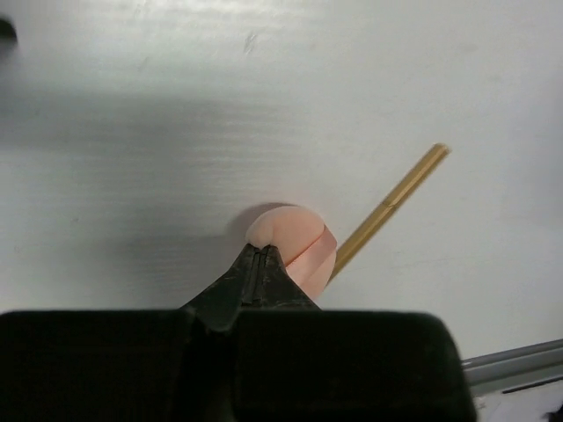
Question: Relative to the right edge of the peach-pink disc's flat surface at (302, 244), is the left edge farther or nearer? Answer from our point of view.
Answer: Nearer.

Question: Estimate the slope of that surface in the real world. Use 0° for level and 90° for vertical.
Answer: 23 deg.

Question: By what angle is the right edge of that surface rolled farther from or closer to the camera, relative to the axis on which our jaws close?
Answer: Farther from the camera by 31 deg.

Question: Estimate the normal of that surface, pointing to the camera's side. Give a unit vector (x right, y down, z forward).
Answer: (0.52, 0.05, -0.86)

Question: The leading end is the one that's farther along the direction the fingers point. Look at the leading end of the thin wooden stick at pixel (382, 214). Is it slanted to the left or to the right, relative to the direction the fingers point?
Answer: To the right.

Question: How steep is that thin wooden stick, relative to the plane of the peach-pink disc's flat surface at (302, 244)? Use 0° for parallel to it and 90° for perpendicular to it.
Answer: 23 deg.

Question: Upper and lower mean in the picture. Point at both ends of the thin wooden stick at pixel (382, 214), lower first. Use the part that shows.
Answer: (324, 277) and (445, 144)

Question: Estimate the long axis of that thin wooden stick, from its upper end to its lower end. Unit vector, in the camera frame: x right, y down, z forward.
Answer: (-0.65, 0.75, 0.11)

